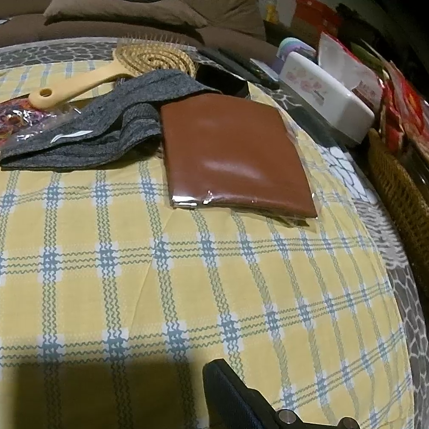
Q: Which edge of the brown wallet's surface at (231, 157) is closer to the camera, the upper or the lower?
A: The lower edge
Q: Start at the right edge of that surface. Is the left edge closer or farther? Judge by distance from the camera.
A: Closer
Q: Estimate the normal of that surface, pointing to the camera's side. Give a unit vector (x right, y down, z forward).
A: (0.29, -0.44, -0.85)
